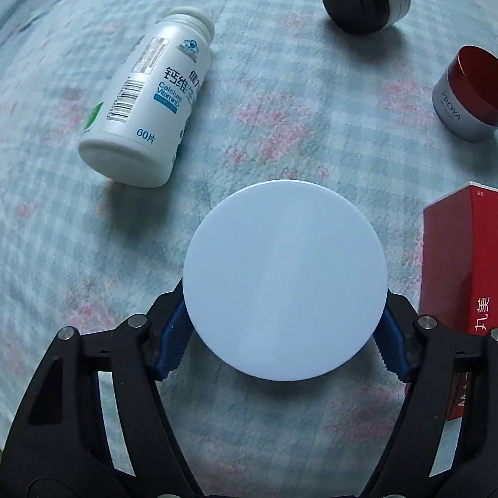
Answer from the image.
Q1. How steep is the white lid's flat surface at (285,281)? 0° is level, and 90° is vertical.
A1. 1 degree

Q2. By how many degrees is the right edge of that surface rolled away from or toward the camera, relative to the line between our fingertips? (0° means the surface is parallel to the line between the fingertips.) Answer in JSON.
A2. {"direction": "none", "degrees": 0}

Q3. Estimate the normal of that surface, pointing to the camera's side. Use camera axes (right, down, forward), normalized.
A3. x=-0.10, y=-0.10, z=-0.99

